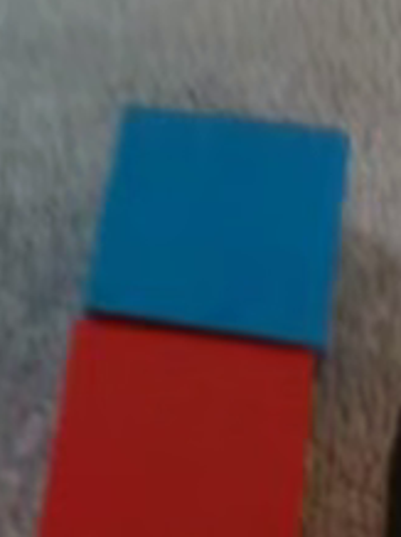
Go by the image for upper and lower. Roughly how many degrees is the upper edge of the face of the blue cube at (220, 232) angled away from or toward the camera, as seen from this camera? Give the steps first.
Normal (right, down, forward): (0.01, -0.39, -0.92)
Result: Away from the camera by 24 degrees
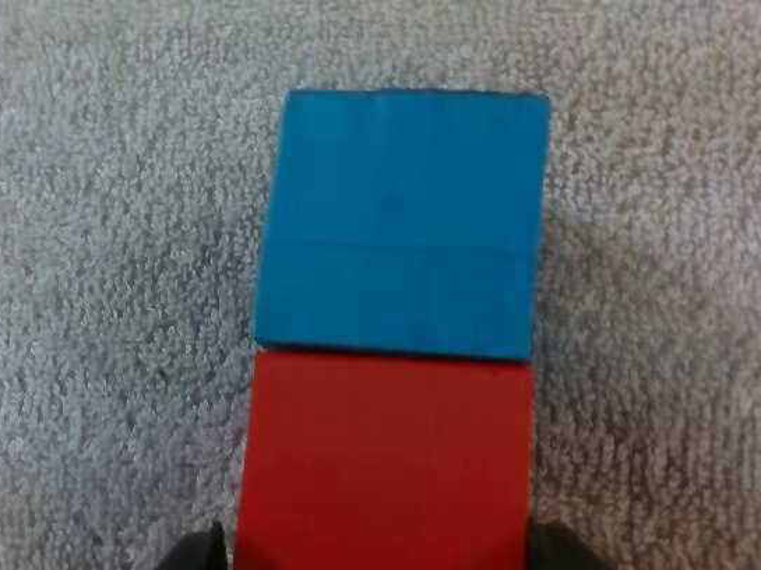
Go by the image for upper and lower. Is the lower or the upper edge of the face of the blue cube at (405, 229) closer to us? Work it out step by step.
Normal (right, down, forward): (-0.11, -0.31, -0.95)
Result: The lower edge
